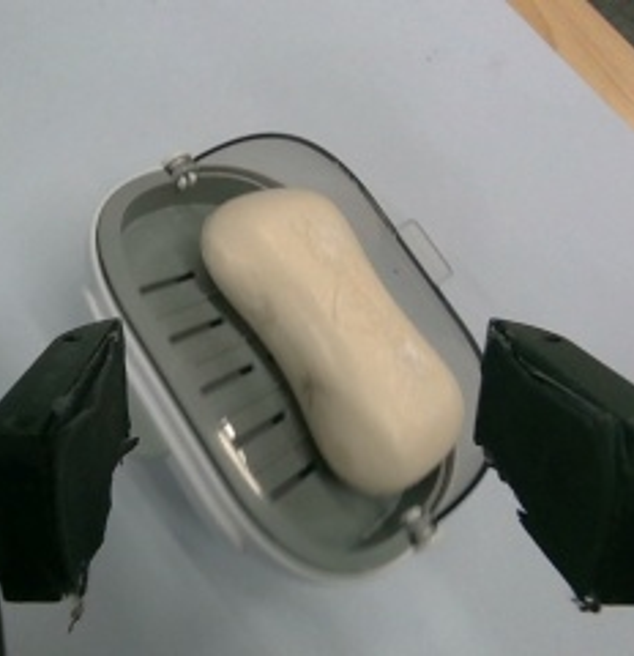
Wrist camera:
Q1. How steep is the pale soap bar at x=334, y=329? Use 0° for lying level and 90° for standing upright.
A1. 2°

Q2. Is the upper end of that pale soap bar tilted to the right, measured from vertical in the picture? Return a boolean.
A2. false

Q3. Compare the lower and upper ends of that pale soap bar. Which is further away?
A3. upper

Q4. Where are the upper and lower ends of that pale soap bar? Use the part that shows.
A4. x=243, y=191 and x=428, y=474

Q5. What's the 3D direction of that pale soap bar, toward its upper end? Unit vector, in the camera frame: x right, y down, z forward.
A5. x=-0.54, y=-0.83, z=0.15

